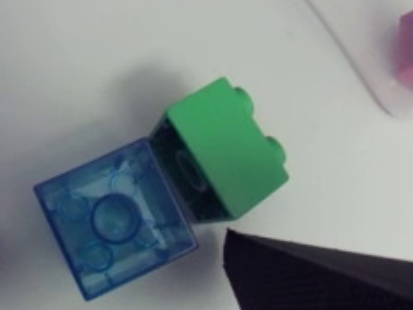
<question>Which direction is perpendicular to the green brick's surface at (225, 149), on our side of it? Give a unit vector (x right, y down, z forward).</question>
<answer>x=0.30, y=-0.19, z=-0.93</answer>
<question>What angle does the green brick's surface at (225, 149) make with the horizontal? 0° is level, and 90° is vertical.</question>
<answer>1°</answer>
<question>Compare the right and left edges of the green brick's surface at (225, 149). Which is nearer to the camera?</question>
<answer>left</answer>
